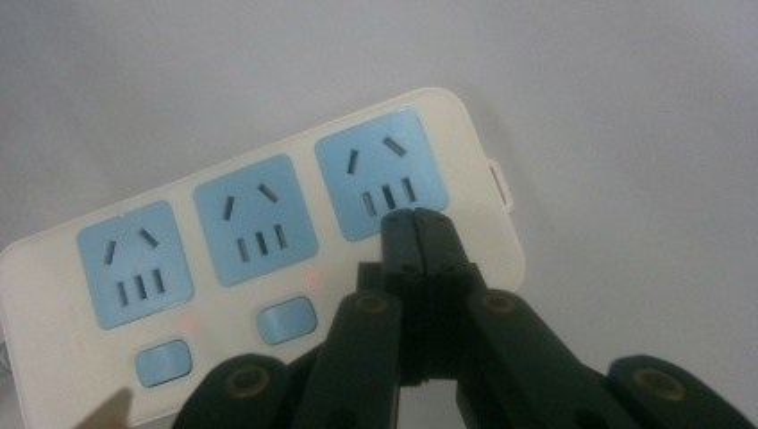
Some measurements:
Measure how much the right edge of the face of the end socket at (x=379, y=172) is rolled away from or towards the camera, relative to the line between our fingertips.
towards by 4 degrees
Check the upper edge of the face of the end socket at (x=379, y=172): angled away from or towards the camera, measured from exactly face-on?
away
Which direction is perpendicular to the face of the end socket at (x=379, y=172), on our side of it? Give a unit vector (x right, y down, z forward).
x=-0.06, y=-0.10, z=-0.99
